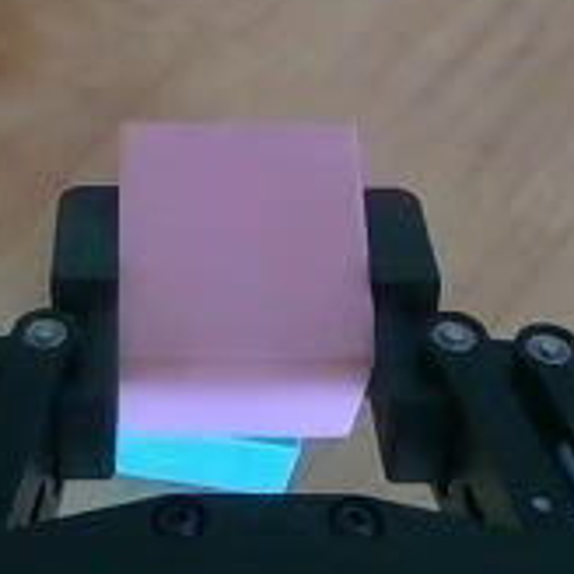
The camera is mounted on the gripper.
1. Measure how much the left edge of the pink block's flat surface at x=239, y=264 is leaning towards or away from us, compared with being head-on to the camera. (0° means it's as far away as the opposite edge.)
Towards by 5°
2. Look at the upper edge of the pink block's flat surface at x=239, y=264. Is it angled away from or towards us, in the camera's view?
Away
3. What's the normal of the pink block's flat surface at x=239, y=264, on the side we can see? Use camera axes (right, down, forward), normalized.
[0.11, -0.42, -0.90]
